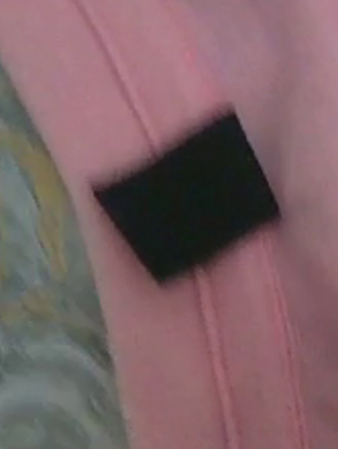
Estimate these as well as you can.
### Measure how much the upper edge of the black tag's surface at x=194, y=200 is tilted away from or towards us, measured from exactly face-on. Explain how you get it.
Normal (right, down, forward): [0.01, -0.18, -0.98]
Result: Away by 12°.

